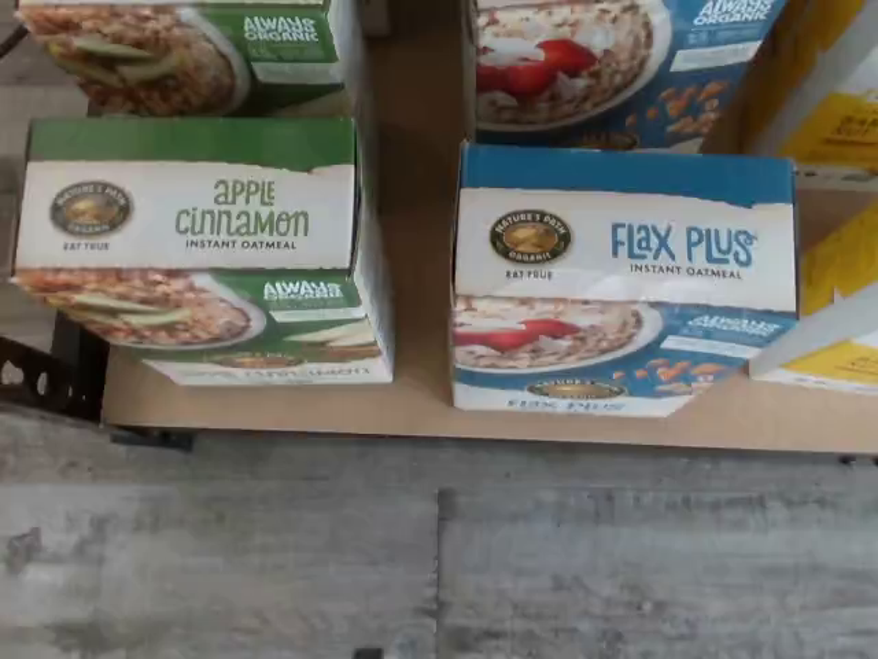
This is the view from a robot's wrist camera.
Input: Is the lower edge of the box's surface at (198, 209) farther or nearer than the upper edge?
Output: Nearer
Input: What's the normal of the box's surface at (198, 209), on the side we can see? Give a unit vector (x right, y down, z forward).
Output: [-0.01, -0.26, -0.97]
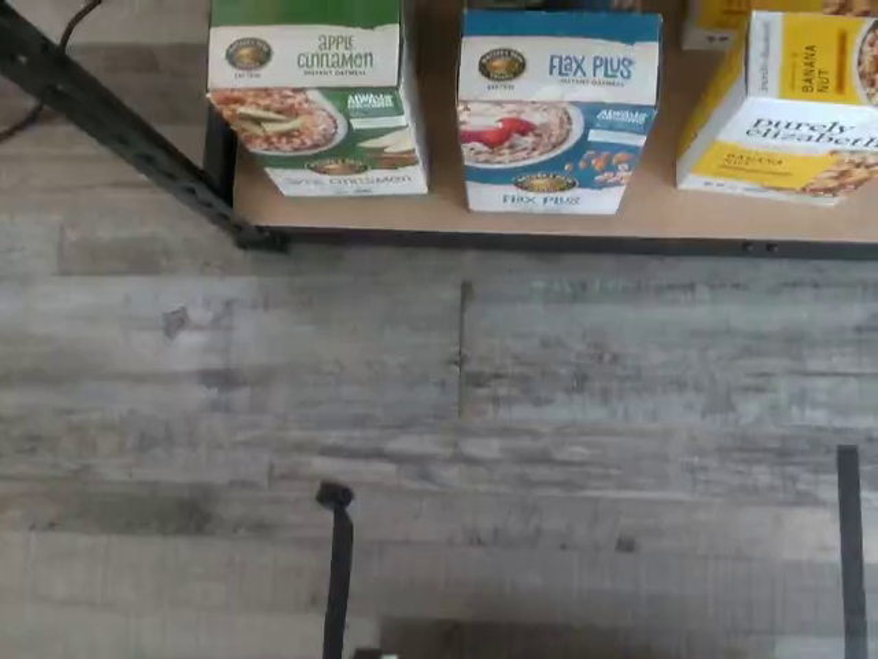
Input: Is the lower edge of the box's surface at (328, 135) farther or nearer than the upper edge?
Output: Farther
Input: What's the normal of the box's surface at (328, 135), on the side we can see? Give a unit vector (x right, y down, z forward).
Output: [0.00, 0.98, -0.18]
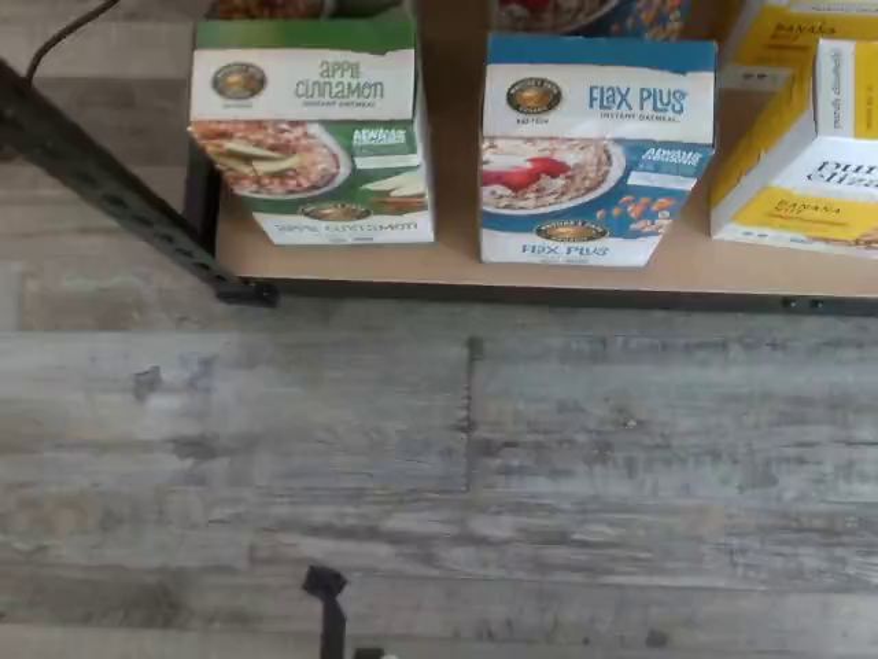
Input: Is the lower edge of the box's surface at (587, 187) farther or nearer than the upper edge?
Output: Farther
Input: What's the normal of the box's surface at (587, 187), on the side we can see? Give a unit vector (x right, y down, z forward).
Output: [-0.06, 0.96, -0.29]
